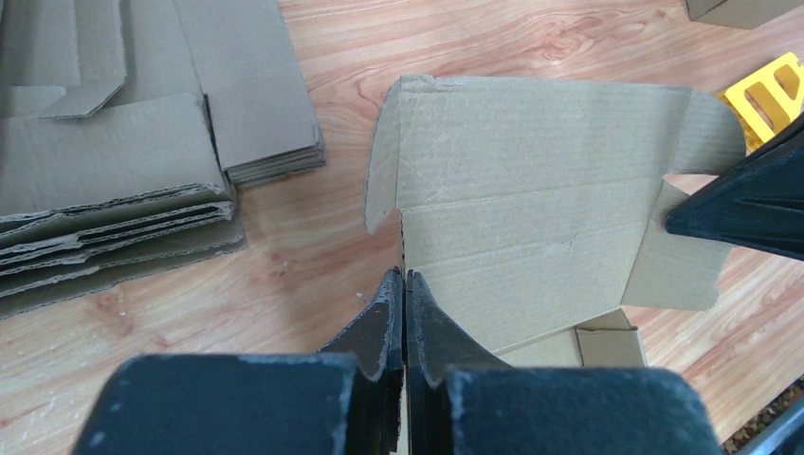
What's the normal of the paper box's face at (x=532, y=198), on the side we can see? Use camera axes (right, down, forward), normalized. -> (0.43, 0.41, -0.80)
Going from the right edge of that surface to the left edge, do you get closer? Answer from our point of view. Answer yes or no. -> Yes.
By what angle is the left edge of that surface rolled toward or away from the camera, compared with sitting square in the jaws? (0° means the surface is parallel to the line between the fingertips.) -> Toward by 26 deg.
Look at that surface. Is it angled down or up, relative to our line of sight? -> Down.
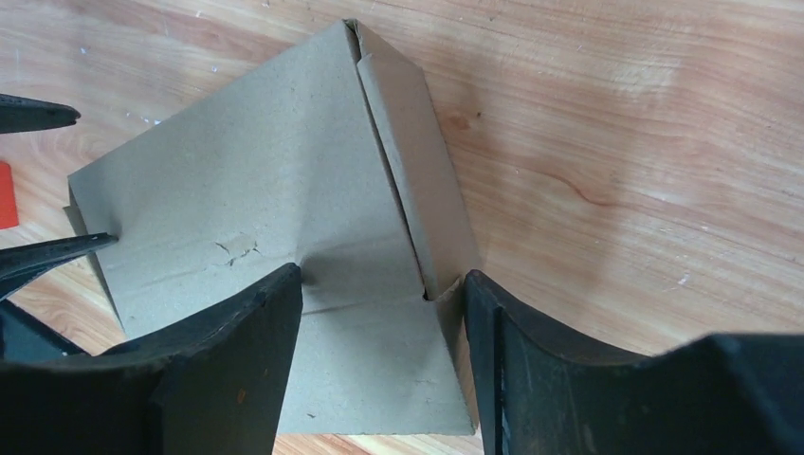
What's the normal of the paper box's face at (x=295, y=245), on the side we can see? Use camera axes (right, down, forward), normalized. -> (-0.40, 0.18, -0.90)
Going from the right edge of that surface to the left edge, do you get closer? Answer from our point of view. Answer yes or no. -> No.
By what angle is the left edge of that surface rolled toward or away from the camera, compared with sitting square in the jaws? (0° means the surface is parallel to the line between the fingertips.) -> Away by 23 deg.
